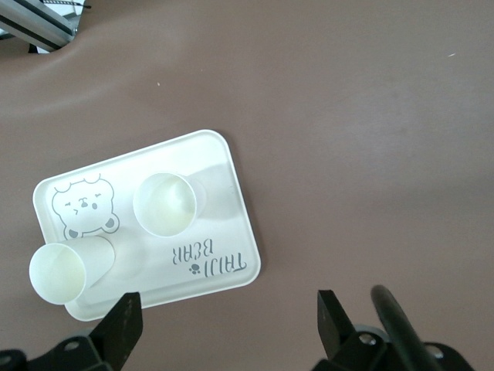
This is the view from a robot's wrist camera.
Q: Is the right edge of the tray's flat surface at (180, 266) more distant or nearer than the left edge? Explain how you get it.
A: Normal (right, down, forward): x=-0.14, y=0.06, z=-0.99
Result: Nearer
